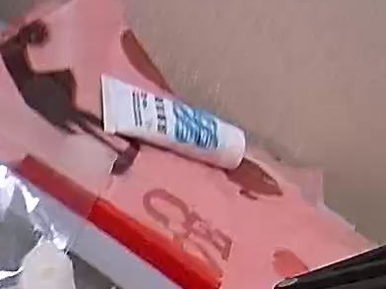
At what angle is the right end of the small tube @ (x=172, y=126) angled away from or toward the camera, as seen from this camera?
away from the camera by 19 degrees

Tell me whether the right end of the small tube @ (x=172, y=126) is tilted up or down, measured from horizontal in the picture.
down

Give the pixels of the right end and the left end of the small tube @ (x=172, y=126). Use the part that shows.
(x=246, y=155) and (x=96, y=100)

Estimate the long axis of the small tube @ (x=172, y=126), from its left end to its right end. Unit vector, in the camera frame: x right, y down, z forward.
(0.90, 0.28, 0.35)

